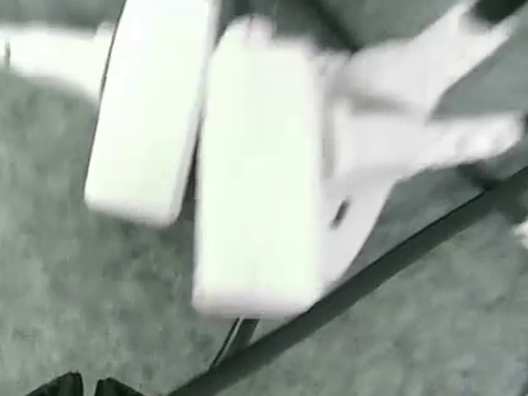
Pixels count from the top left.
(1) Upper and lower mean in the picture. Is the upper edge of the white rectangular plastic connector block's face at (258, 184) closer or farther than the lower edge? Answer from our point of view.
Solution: farther
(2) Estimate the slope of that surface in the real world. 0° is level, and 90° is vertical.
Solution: 20 degrees
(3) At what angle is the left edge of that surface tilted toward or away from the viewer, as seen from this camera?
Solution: toward by 7 degrees
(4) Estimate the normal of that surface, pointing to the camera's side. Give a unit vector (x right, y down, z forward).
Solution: x=0.12, y=-0.33, z=-0.94
